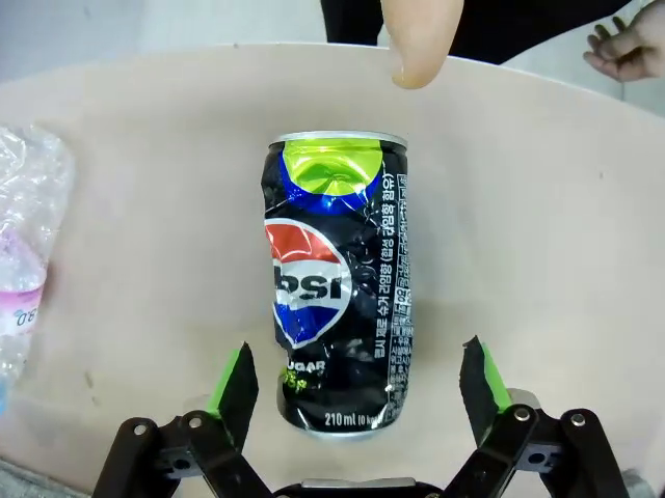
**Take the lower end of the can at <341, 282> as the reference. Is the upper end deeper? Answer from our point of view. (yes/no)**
No

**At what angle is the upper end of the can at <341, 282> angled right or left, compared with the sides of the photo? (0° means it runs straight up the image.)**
3° left

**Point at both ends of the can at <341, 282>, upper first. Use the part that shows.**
<333, 130> and <349, 434>

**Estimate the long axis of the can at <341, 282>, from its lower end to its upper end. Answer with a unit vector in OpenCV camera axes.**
x=-0.05, y=-0.98, z=-0.16

